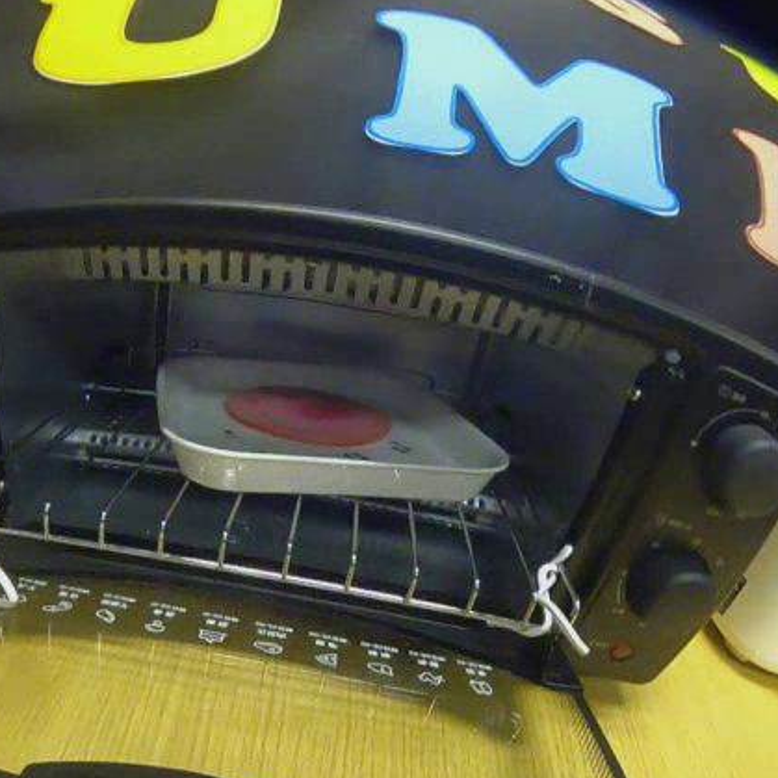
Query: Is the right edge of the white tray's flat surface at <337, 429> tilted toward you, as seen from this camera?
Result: no
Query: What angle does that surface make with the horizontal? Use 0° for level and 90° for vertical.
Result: 1 degree
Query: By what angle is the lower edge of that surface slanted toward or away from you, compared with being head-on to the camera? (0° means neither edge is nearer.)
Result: 65 degrees toward
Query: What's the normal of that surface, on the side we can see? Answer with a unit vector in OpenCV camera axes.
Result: (0.22, -0.92, -0.32)
